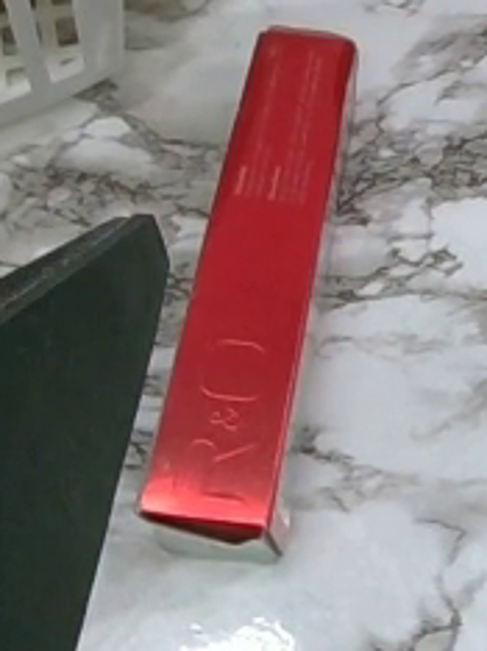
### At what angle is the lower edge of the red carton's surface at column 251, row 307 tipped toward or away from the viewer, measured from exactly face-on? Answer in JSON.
{"direction": "toward", "degrees": 21}

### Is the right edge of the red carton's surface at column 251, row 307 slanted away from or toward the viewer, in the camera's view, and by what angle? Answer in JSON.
{"direction": "toward", "degrees": 3}

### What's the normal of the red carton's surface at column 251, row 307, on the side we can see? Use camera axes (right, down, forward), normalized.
(-0.06, -0.35, -0.94)

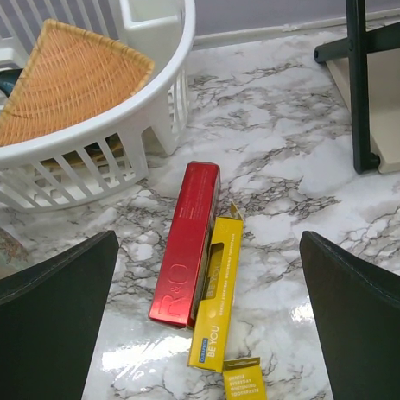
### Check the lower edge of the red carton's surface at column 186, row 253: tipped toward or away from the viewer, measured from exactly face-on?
Toward

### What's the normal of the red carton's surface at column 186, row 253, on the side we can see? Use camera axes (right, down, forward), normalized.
(-0.08, -0.44, -0.90)

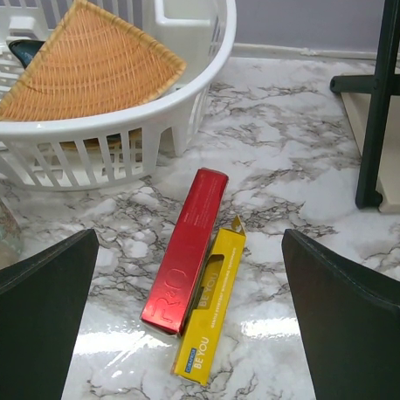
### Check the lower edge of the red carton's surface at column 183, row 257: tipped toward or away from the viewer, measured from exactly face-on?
Toward

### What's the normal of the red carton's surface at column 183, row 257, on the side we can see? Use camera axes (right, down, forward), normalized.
(0.09, -0.44, -0.89)

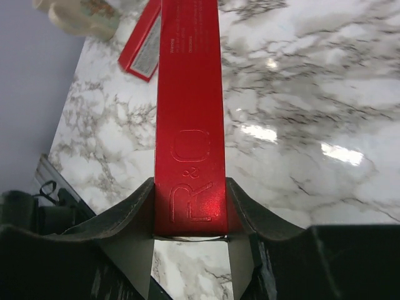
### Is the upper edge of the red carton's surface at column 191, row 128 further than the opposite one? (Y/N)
Y

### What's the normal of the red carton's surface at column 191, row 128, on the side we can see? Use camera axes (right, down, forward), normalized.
(-0.04, -0.29, -0.96)

